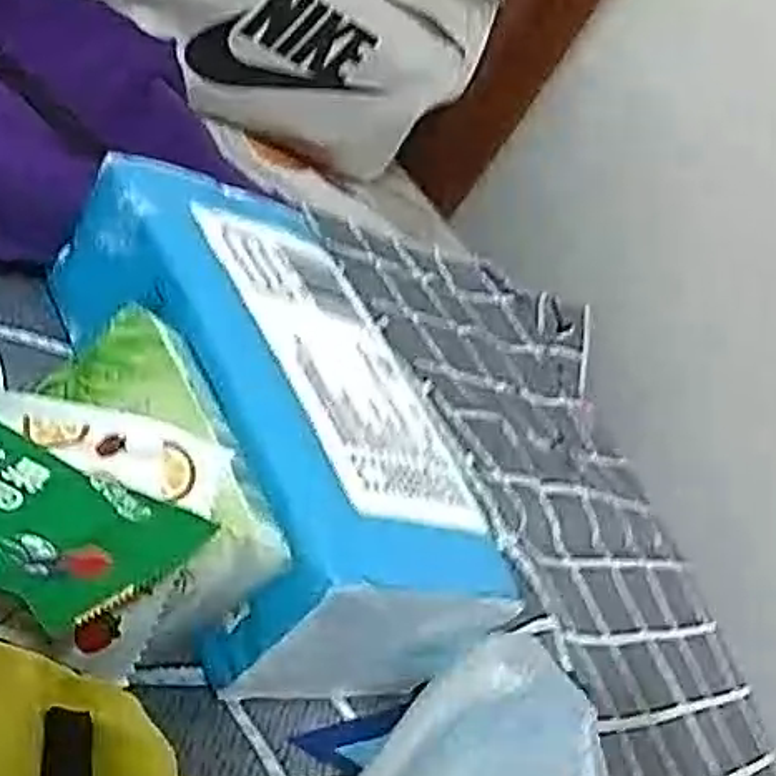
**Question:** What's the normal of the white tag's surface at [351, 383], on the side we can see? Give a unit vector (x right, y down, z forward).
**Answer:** (0.65, -0.65, -0.39)

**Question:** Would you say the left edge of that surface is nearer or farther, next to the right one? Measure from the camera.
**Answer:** Nearer

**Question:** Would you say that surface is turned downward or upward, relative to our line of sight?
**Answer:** Upward

